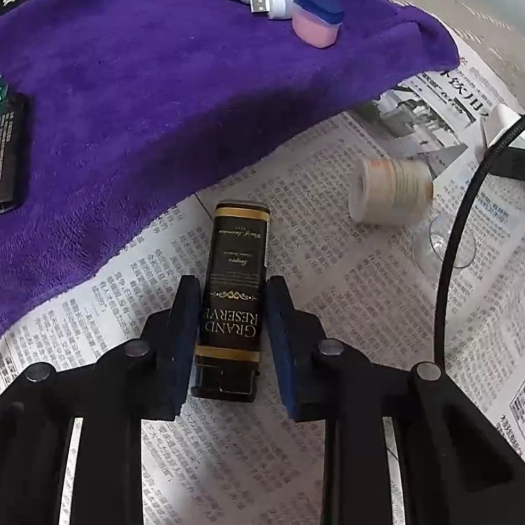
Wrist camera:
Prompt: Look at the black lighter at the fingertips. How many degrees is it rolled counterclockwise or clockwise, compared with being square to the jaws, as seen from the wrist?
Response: 7° clockwise

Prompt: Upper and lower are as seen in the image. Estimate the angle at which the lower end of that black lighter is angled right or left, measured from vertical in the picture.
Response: 6° left

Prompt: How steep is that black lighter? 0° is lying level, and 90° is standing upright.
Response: 2°

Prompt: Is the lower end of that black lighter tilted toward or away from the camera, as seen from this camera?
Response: toward

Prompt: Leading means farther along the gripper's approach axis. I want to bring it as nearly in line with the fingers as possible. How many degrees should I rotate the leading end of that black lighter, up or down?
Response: turn it 48° down

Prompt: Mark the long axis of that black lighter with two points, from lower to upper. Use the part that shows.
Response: (223, 399) and (242, 202)

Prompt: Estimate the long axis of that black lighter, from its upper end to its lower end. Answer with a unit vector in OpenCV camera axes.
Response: x=-0.06, y=0.96, z=-0.28

